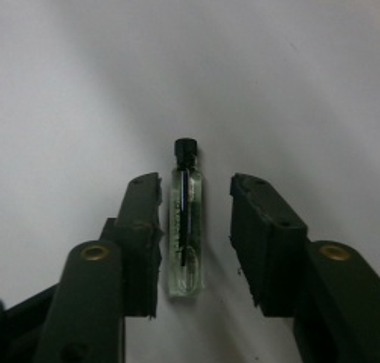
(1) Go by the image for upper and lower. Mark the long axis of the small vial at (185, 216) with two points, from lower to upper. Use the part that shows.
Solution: (184, 296) and (186, 139)
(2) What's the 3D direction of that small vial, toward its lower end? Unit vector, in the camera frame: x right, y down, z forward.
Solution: x=-0.01, y=0.96, z=-0.27
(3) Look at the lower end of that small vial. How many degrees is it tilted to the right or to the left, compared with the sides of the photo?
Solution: 1 degree left.
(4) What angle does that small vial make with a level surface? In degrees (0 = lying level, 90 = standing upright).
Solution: 0 degrees.
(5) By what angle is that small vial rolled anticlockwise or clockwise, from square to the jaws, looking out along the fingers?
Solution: 2 degrees clockwise.
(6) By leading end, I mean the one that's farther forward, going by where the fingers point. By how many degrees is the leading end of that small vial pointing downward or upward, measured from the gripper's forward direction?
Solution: 57 degrees up.
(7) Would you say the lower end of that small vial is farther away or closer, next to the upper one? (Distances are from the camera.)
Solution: Closer.
